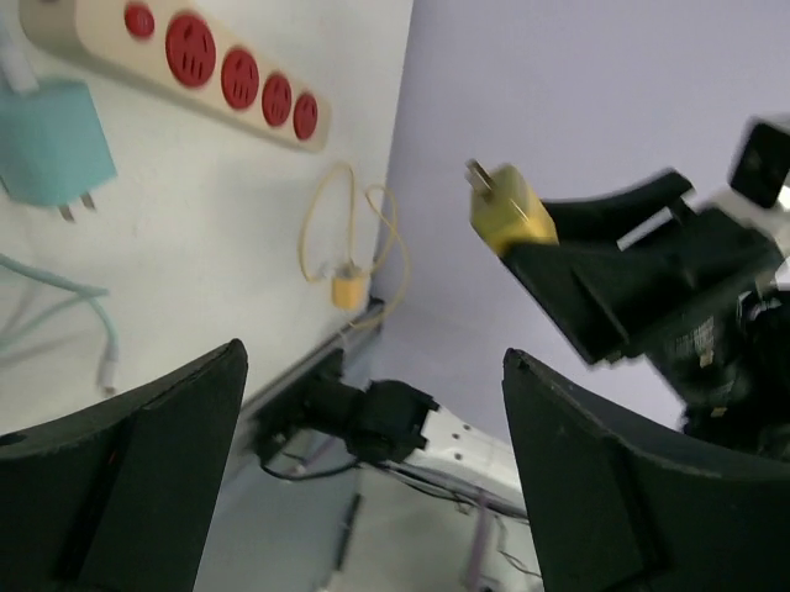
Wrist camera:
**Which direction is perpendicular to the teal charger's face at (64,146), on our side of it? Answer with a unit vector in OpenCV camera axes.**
[0.93, 0.22, -0.29]

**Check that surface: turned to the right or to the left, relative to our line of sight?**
to the right

